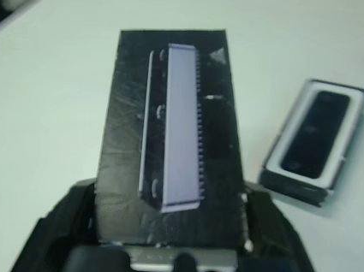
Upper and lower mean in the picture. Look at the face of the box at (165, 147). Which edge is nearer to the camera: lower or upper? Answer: the lower edge
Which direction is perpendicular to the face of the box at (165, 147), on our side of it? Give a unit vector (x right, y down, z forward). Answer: (0.02, -0.63, -0.78)
